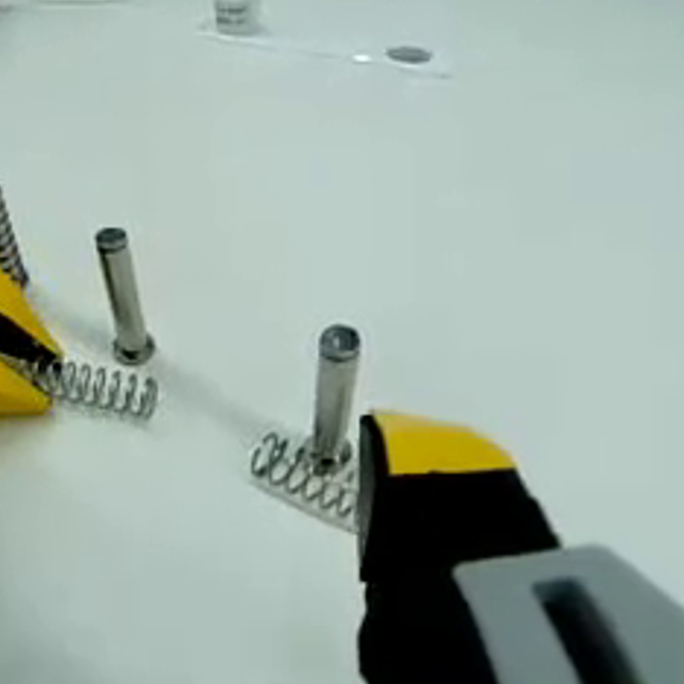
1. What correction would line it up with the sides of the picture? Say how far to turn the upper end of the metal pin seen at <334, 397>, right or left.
Turn it left by 6°.
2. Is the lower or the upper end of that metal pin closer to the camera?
The upper end.
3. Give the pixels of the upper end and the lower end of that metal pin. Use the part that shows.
<340, 325> and <325, 469>
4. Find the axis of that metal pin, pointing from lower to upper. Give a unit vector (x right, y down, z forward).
[0.05, -0.69, -0.72]
